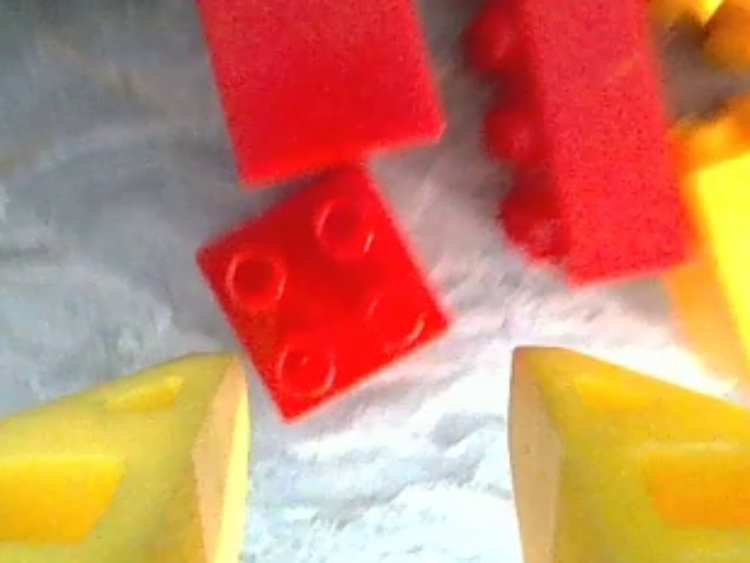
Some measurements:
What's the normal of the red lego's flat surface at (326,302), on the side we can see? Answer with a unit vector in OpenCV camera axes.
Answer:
[0.03, 0.21, -0.98]
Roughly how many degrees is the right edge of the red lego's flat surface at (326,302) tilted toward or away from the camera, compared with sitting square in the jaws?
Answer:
2° away
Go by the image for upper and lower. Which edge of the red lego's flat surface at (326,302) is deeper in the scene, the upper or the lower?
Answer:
lower
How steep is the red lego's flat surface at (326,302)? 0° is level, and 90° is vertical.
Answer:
2°
